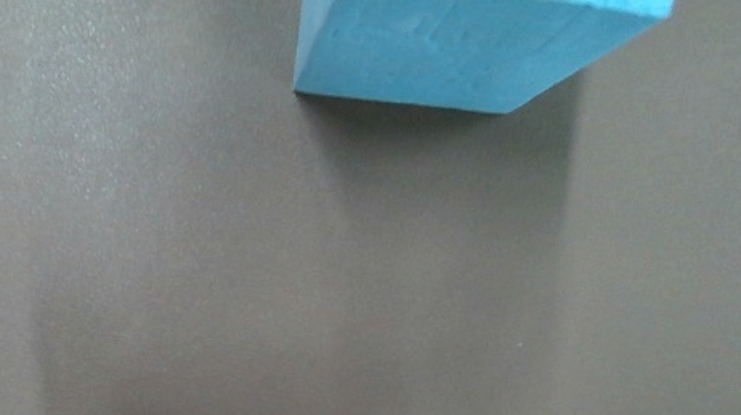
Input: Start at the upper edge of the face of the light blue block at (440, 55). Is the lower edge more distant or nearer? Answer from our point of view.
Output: More distant
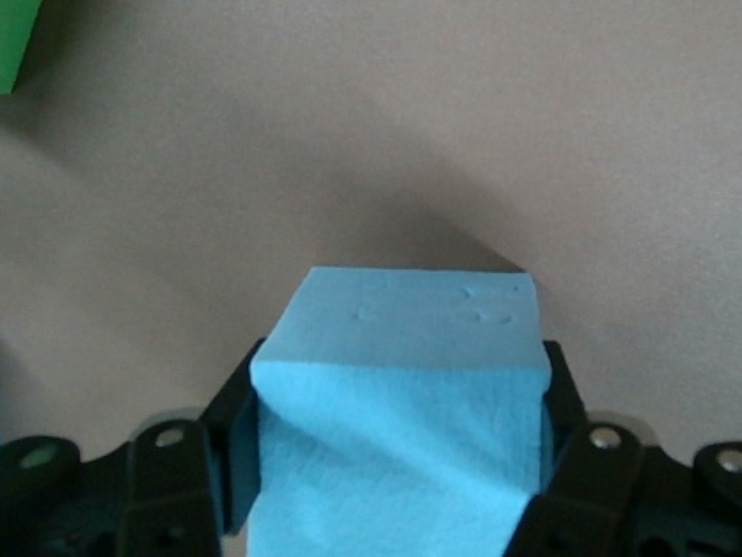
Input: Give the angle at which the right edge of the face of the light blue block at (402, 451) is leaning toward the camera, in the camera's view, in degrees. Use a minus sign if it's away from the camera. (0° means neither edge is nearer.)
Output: 5
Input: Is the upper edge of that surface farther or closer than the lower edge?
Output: Closer
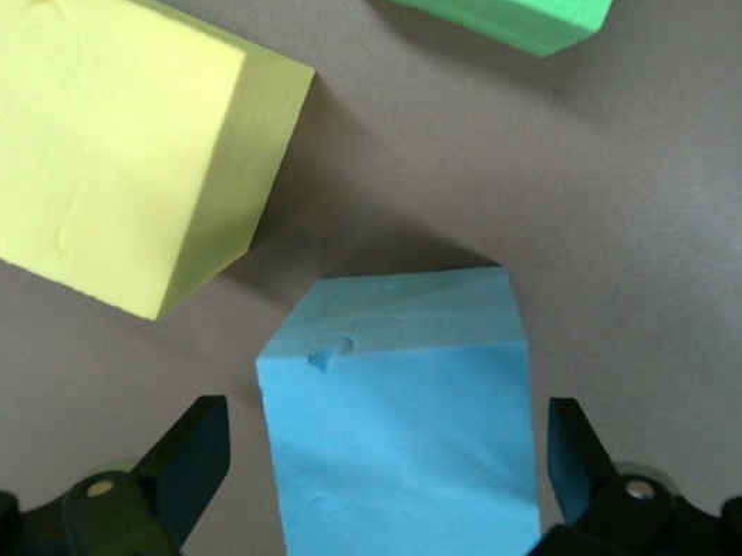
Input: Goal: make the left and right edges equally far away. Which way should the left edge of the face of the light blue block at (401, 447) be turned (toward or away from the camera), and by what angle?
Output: Turn it 4 degrees toward the camera
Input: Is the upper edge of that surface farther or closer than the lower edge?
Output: Closer
